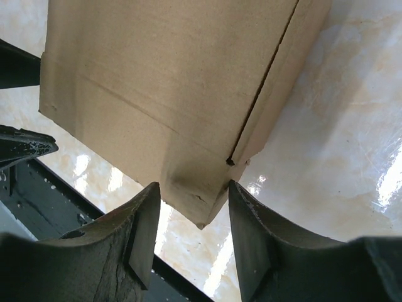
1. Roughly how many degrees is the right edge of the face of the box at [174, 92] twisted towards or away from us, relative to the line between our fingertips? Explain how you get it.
Normal (right, down, forward): (-0.50, 0.20, -0.84)
Line between the fingertips: (1.00, 0.01, 0.01)
Result: Towards us by 31 degrees.
